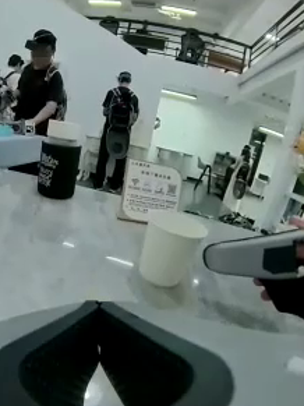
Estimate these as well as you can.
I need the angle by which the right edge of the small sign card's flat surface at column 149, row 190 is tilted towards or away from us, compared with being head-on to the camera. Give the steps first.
Normal (right, down, forward): (0.36, 0.01, -0.93)
Result: Away by 21 degrees.
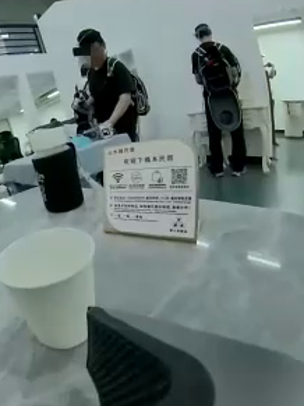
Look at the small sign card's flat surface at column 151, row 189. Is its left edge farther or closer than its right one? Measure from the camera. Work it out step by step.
Normal (right, down, forward): (-0.24, 0.04, -0.97)
Result: Farther.
